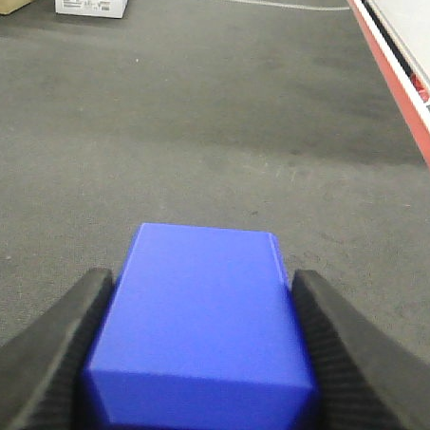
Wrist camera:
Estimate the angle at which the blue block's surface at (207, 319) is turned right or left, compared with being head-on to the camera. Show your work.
Normal (right, down, forward): [0.09, -0.91, -0.40]
Result: Right by 8 degrees.

